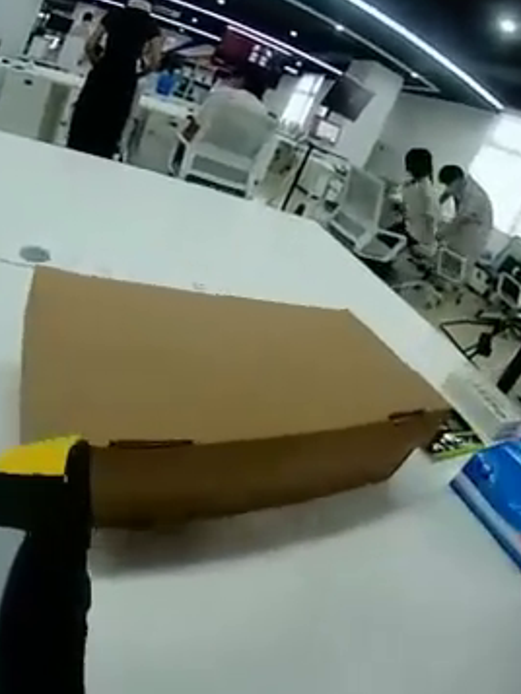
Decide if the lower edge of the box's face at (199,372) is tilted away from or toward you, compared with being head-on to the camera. toward
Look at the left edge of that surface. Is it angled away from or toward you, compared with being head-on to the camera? toward
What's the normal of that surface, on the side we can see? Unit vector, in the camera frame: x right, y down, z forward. x=0.33, y=-0.79, z=-0.51
